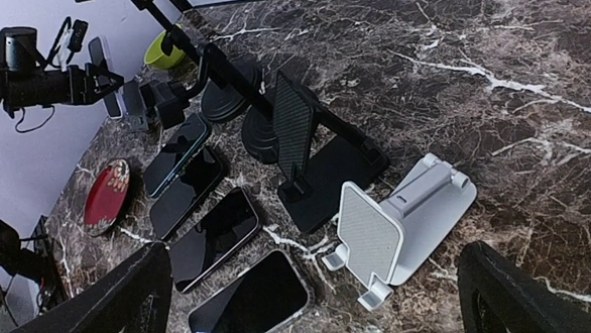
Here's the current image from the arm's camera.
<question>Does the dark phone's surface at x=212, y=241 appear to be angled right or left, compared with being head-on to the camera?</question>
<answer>Left.</answer>
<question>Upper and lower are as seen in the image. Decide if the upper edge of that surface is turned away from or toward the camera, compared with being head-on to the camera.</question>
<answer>Away.</answer>
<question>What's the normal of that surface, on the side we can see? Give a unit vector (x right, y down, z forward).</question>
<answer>(-0.52, -0.41, -0.75)</answer>
